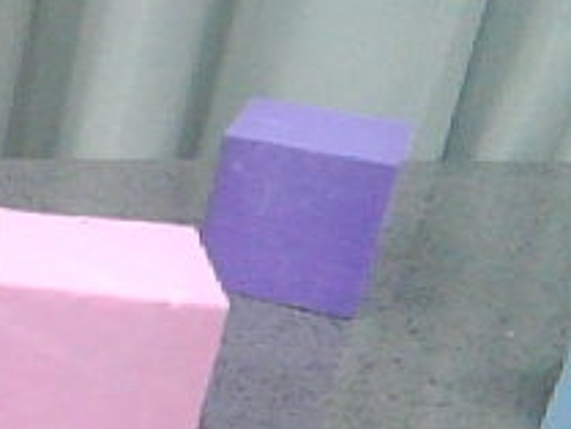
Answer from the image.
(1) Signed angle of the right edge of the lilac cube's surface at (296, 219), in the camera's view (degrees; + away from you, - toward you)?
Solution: -8
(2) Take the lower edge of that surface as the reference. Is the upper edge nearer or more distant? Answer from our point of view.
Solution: Nearer
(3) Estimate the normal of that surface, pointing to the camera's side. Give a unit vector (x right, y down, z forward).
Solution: x=-0.14, y=0.29, z=-0.95
